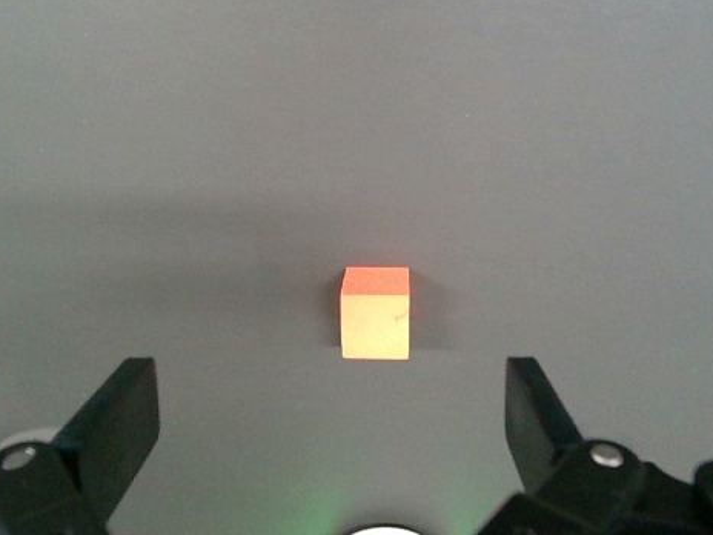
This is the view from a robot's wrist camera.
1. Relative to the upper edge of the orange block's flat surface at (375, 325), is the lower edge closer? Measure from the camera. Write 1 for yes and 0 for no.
0
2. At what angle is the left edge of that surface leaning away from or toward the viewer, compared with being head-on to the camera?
away by 2 deg
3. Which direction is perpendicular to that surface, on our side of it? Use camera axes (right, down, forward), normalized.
(-0.07, 0.36, -0.93)
